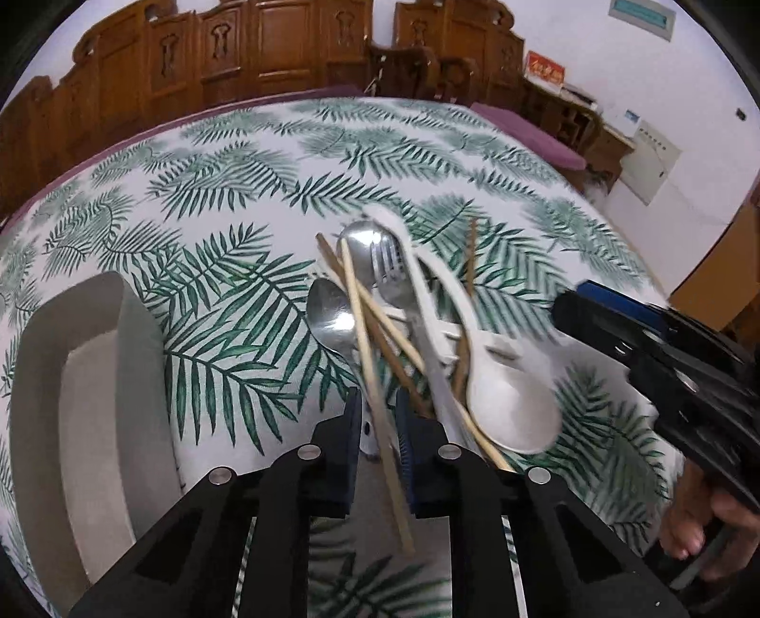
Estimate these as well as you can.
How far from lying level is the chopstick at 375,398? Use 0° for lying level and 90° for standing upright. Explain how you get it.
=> Ends: lower 410,554; upper 343,239
Axis, upper to lower (right, down, forward): [0.21, 0.88, -0.43]
Up: [0.12, -0.57, -0.81]
Result: 7 deg
